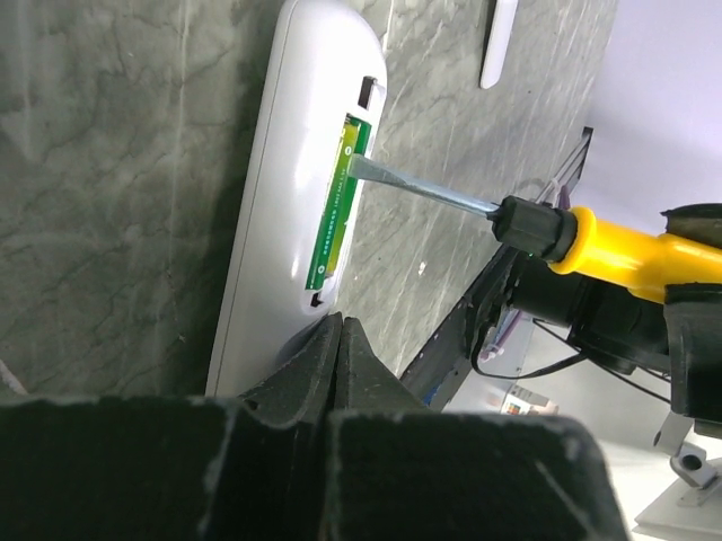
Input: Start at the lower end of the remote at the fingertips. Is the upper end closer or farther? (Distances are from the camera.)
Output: Closer
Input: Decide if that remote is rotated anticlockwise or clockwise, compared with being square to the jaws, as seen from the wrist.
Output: Clockwise
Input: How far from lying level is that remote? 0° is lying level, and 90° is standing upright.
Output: 2 degrees
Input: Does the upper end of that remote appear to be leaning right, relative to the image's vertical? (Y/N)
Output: Y
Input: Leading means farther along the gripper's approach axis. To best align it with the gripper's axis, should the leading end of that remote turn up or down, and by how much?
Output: Turn it down by 55 degrees
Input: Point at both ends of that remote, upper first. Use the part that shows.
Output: 341,1 and 249,402
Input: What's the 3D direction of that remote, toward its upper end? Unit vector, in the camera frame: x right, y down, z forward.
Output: [0.26, -0.93, -0.26]
